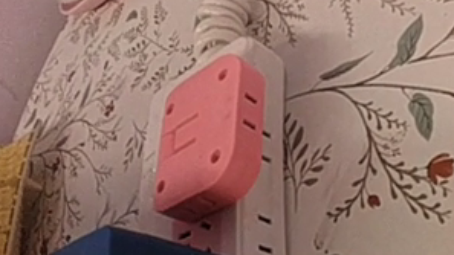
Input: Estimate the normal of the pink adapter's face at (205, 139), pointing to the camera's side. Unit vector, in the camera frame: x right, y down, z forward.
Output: (-0.73, -0.40, -0.56)
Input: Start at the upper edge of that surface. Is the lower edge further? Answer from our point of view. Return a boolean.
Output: false
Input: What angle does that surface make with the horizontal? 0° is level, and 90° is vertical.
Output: 1°
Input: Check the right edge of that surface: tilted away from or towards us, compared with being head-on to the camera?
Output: towards us
